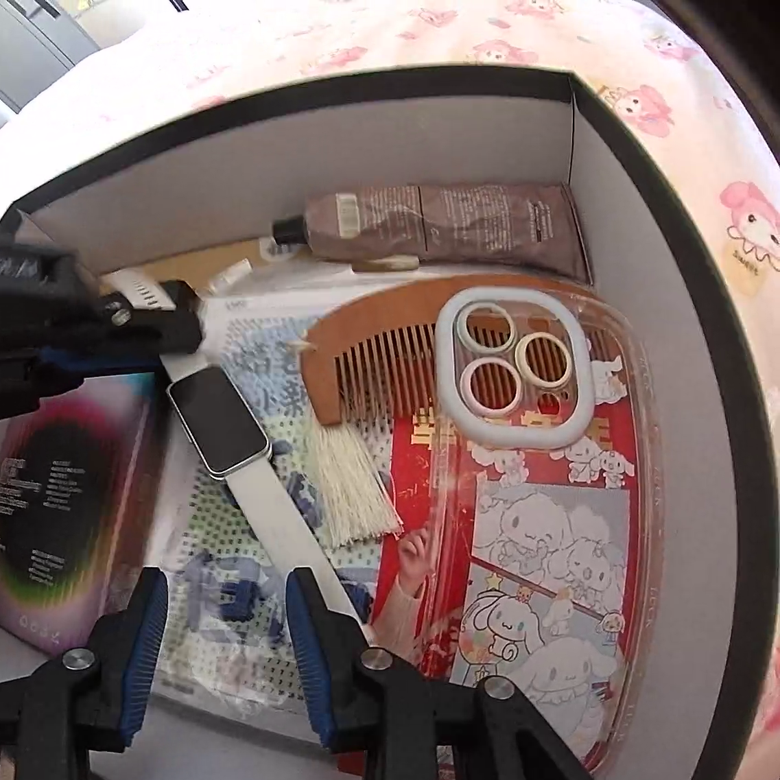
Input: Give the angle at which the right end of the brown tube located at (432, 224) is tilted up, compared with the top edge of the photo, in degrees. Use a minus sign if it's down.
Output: -1
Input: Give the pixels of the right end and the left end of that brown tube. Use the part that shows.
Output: (589, 239) and (272, 234)
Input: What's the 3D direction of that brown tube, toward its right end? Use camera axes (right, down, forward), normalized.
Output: (1.00, 0.03, -0.09)
